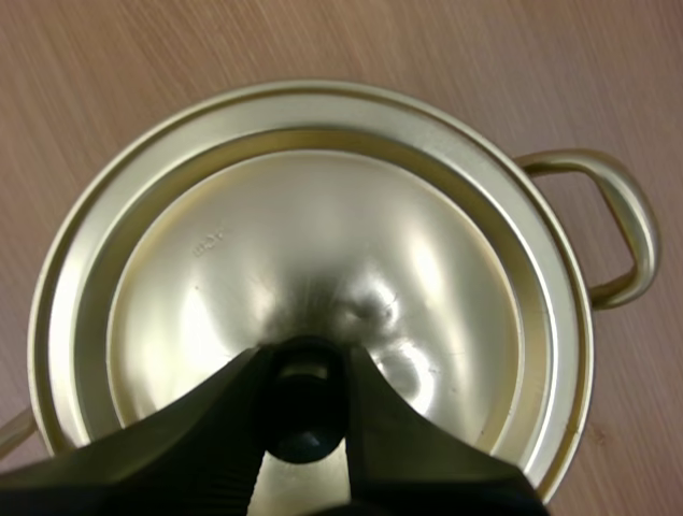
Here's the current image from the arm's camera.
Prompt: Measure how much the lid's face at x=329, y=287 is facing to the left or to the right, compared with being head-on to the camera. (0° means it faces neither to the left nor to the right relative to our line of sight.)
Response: 1° to the left

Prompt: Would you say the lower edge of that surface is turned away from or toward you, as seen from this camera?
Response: away from me

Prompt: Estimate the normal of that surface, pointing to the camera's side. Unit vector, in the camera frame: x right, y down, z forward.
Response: [0.01, 0.08, -1.00]

